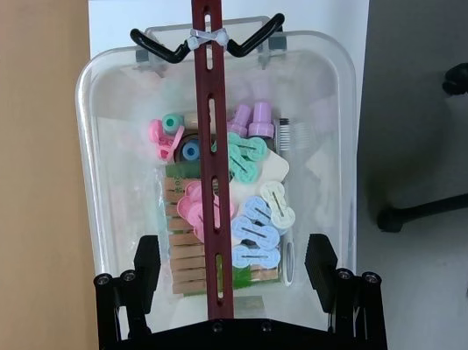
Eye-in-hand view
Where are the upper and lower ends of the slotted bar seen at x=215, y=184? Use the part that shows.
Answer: x=208, y=42 and x=221, y=318
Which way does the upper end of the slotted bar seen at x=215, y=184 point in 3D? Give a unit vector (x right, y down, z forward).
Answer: x=-0.04, y=-0.99, z=-0.14
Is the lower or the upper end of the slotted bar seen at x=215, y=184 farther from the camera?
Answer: lower
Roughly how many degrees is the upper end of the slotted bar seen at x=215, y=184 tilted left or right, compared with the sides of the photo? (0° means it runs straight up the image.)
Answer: left by 3°
